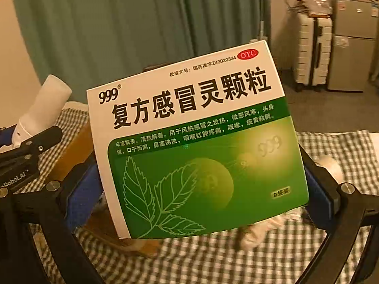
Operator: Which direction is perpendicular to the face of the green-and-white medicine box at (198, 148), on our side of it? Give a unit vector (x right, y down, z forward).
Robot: (-0.16, -0.03, -0.99)
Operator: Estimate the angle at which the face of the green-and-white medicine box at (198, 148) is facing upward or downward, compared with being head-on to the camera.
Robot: 0 deg
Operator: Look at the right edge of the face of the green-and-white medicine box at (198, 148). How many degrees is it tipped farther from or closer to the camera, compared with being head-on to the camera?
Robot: closer to the camera by 7 deg
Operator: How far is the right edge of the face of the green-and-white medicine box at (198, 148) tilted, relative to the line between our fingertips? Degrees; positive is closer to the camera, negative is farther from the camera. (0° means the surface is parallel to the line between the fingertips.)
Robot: 6
